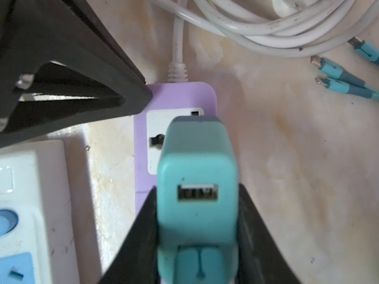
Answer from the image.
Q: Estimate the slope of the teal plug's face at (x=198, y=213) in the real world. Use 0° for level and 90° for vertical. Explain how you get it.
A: Normal (right, down, forward): (-0.02, 0.29, -0.96)
Up: (-0.04, 0.20, -0.98)
Result: 5 degrees
